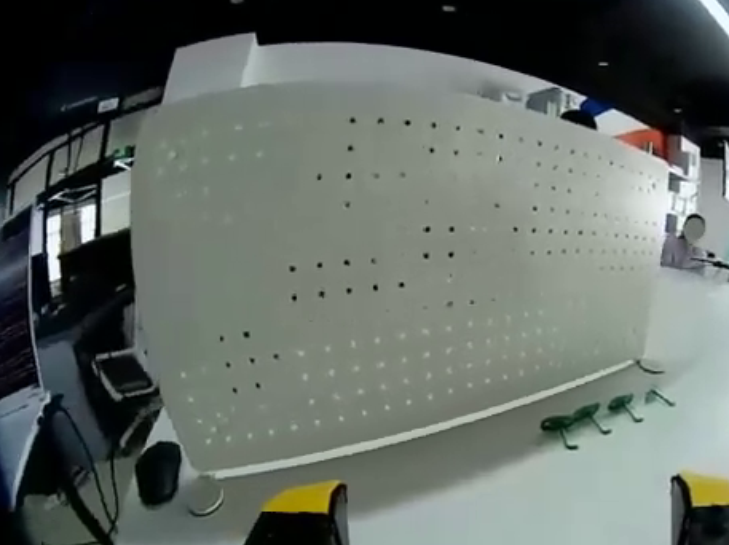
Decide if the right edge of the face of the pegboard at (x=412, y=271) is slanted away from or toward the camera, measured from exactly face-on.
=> Away from the camera
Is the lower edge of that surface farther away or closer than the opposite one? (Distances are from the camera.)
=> Farther away
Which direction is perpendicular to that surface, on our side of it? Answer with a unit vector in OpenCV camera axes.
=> (0.19, 0.16, -0.97)
